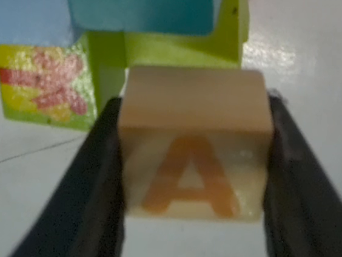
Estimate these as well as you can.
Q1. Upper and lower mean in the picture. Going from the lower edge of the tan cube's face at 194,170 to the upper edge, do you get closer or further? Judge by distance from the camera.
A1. closer

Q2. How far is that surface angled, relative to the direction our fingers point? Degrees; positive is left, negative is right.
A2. 1

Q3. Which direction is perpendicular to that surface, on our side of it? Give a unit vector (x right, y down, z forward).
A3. (-0.04, 0.73, -0.69)

